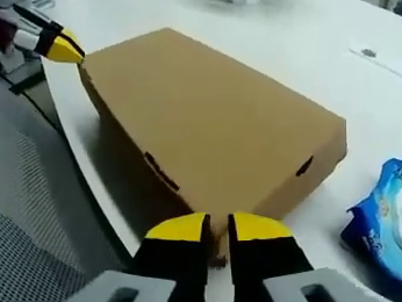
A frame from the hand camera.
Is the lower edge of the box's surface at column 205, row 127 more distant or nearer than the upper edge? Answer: Nearer
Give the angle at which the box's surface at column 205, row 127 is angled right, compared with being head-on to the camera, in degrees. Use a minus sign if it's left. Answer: -6
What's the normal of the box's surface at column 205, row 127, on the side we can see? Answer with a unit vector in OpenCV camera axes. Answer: [-0.09, -0.64, -0.76]
